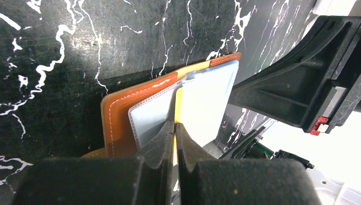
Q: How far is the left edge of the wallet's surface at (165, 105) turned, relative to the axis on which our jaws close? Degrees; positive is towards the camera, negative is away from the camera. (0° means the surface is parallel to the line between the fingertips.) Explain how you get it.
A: Normal (right, down, forward): x=0.71, y=0.40, z=-0.58
Line between the fingertips: x=1.00, y=0.00, z=0.02
Result: 44
